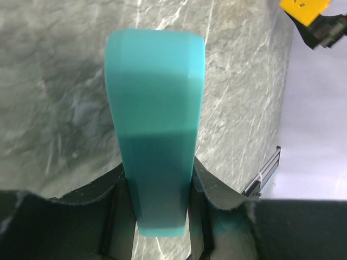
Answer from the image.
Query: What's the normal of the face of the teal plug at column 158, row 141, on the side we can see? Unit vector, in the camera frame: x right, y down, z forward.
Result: (0.05, 0.64, -0.77)
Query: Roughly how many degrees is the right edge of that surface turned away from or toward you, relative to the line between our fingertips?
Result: 4 degrees away
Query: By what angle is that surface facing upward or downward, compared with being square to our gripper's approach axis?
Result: 10 degrees up
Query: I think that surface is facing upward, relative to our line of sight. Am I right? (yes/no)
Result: No
